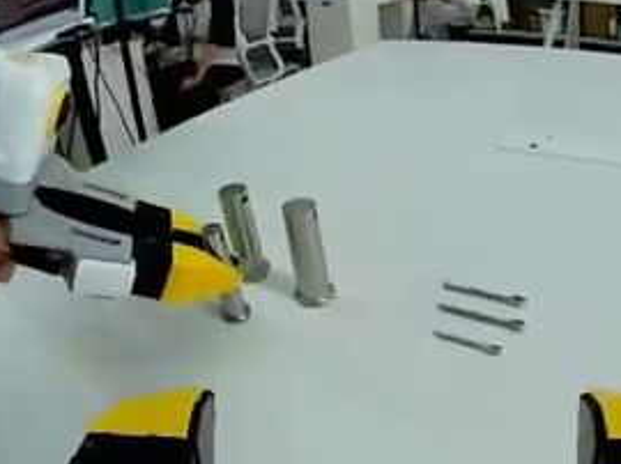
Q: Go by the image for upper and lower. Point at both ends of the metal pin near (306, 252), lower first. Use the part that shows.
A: (317, 306) and (296, 198)
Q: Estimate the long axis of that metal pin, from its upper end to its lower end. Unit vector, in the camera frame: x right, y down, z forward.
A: (0.15, 0.85, 0.50)
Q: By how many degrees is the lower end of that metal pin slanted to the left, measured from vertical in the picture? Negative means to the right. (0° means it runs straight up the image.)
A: -11
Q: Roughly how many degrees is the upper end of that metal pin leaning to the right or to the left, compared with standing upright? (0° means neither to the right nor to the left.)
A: 1 deg to the left.
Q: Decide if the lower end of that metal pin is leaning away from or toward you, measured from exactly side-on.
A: Away from me.
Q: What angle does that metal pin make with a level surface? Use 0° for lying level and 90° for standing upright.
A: 89 deg.
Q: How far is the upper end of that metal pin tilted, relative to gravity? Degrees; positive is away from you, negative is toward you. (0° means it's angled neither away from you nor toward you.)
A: 0
